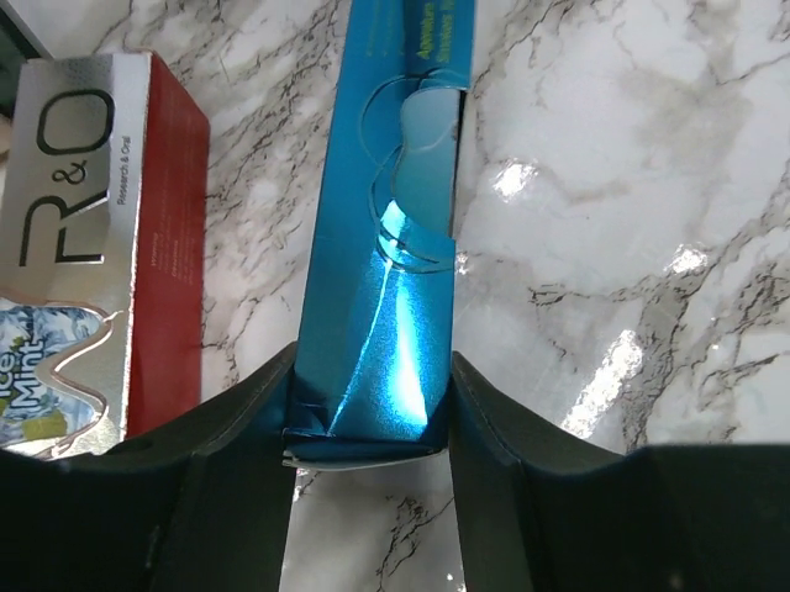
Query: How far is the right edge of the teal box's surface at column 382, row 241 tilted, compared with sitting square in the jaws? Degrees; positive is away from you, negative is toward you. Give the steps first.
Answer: Normal (right, down, forward): [0.06, -0.22, -0.97]
Line between the fingertips: [1.00, 0.00, -0.01]
Result: 4
